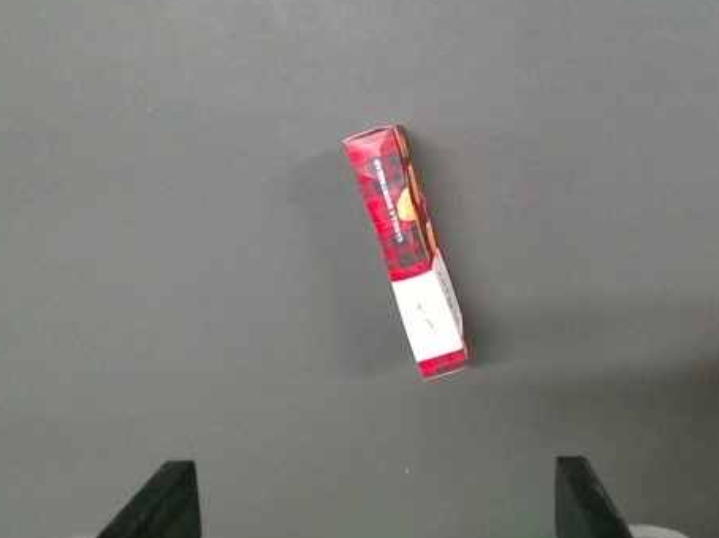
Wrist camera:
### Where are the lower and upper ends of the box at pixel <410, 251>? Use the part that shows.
<450, 372> and <371, 130>

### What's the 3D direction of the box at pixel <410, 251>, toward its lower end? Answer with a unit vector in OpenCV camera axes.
[0.32, 0.93, 0.17]

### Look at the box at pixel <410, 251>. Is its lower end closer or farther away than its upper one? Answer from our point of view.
Farther away

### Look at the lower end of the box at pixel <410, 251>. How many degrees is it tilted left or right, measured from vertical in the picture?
Right by 18°

